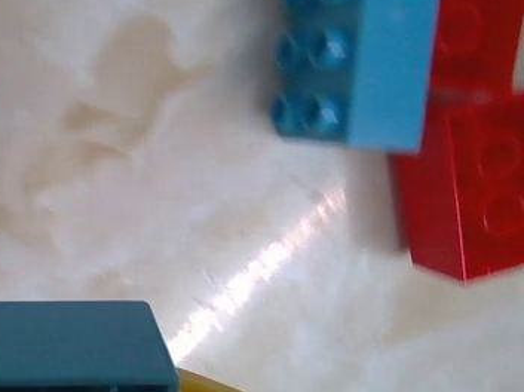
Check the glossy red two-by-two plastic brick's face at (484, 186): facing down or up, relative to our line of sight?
down
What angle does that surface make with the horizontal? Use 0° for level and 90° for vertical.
2°
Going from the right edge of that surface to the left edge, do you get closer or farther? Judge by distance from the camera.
closer
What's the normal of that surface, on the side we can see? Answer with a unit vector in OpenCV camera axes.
(0.45, 0.12, -0.88)
